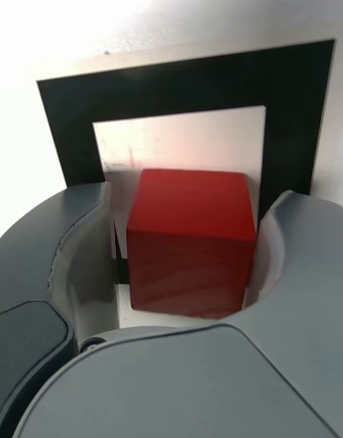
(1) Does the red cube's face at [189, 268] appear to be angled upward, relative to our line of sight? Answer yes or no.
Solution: no
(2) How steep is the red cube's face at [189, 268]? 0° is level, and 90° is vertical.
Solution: 5 degrees
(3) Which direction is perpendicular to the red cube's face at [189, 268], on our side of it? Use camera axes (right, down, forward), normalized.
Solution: x=-0.13, y=0.54, z=-0.83
